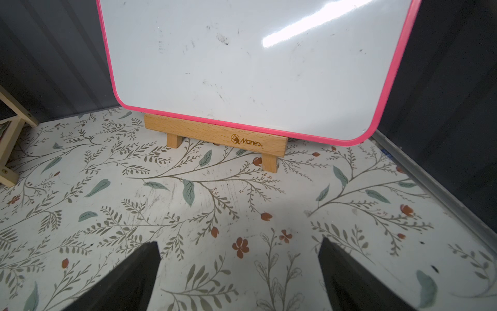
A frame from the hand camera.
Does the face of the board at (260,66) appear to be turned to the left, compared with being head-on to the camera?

yes

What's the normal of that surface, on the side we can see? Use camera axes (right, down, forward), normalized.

(-0.29, 0.31, -0.90)

